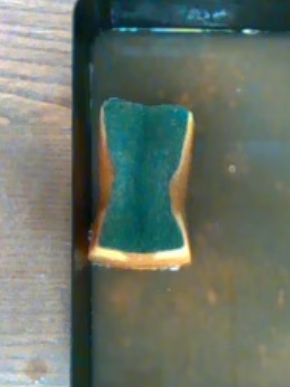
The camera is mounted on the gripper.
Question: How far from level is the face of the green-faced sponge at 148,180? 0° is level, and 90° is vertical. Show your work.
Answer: Normal (right, down, forward): (0.03, -0.34, -0.94)
Up: (0.01, -0.36, -0.93)
Result: 2°.

